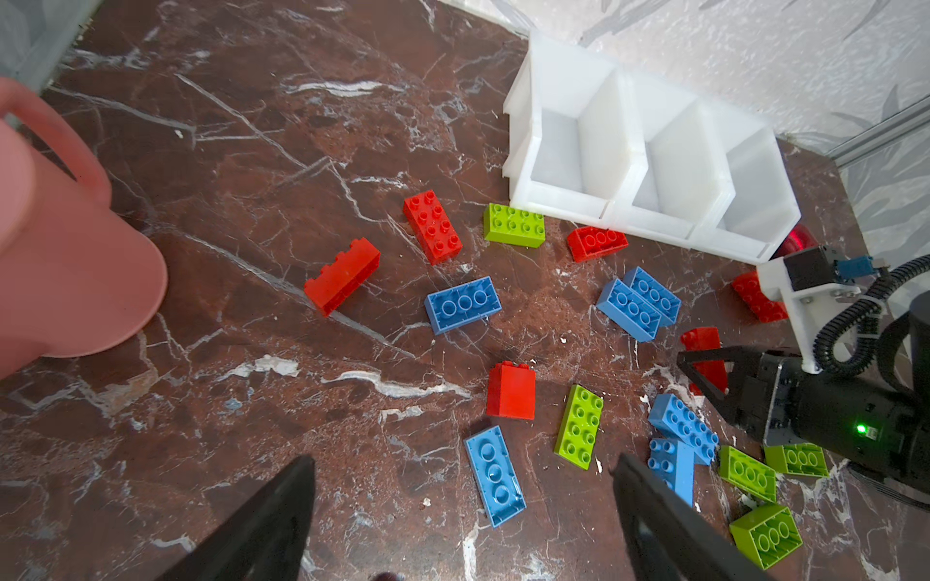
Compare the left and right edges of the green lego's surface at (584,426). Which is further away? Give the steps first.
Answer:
Normal (right, down, forward): (0.26, -0.33, -0.91)
Result: The right edge.
